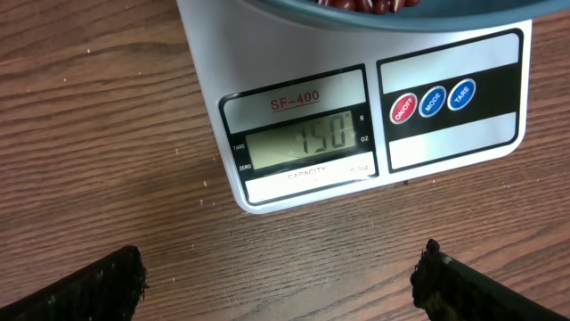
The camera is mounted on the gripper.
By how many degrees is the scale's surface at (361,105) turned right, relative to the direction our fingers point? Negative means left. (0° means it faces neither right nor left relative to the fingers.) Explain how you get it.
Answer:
Normal (right, down, forward): x=0.06, y=0.30, z=-0.95
Fingers: x=0.01, y=-0.44, z=0.90
Result: 4
